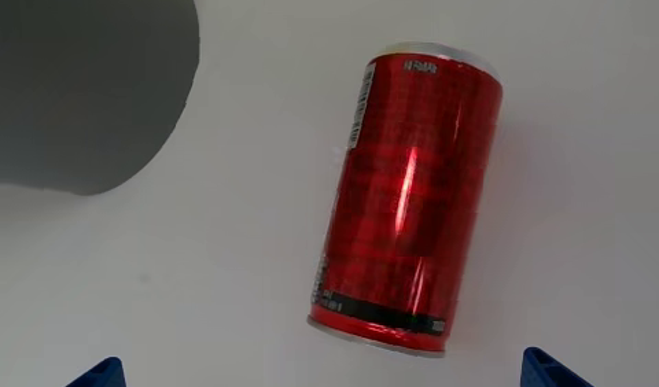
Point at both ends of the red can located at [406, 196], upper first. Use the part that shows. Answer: [437, 44] and [376, 343]
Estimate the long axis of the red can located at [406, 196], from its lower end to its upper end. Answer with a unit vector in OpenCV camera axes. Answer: (0.21, -0.97, 0.11)
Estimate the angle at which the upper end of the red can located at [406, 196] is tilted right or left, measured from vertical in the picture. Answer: Right by 12°.
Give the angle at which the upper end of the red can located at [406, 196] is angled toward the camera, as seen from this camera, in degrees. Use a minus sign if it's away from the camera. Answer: -8
